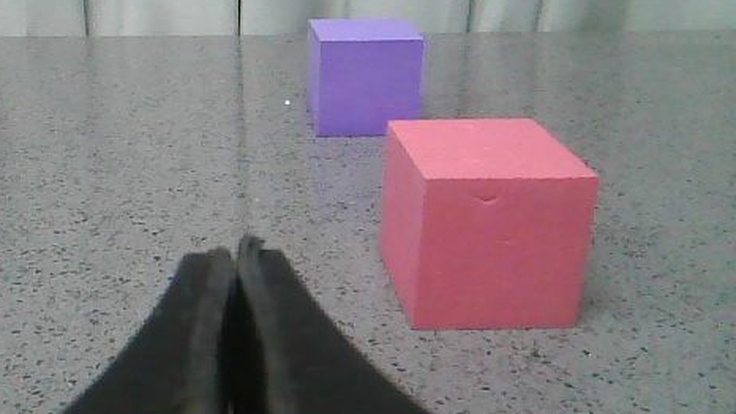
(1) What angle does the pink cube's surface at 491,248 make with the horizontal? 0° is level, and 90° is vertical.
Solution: 88 degrees
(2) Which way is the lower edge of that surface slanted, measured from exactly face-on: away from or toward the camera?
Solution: away from the camera
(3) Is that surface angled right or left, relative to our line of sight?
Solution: right
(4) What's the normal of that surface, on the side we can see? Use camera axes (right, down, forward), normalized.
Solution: (0.17, 0.41, -0.89)
